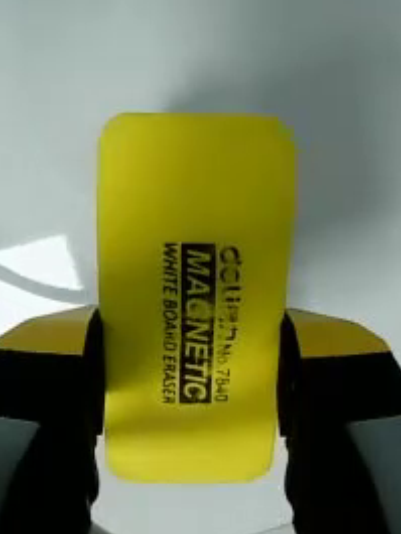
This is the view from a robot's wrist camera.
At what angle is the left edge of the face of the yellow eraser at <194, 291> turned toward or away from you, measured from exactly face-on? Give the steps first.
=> Normal (right, down, forward): x=0.06, y=0.22, z=-0.97
Result: 3 degrees toward me.
